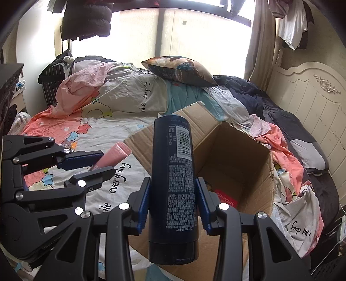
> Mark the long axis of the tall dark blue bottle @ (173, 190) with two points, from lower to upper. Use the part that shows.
(175, 264) and (170, 115)
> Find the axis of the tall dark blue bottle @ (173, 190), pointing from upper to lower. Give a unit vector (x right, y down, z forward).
(0.03, 0.85, -0.52)
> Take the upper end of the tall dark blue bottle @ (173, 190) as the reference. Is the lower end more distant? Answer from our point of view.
no
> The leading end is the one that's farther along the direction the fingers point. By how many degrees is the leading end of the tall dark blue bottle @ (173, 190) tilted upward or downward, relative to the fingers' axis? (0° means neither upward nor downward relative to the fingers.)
up by 47 degrees
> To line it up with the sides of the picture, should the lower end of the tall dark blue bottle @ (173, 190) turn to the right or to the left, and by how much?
turn it left by 2 degrees
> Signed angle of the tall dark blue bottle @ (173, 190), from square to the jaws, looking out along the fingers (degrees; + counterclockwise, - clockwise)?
3
